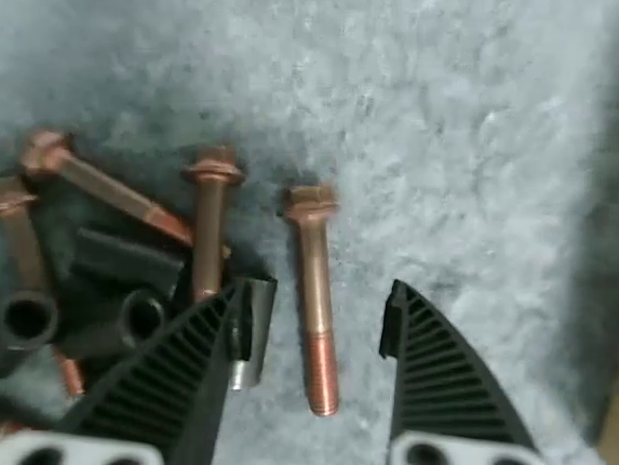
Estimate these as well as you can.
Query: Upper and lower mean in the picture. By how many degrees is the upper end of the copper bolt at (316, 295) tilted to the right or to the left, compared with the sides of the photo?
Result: To the left by 4°
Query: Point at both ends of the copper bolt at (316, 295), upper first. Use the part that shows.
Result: (308, 185) and (325, 415)
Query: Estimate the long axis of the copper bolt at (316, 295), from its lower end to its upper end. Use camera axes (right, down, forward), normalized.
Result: [-0.07, -1.00, -0.04]
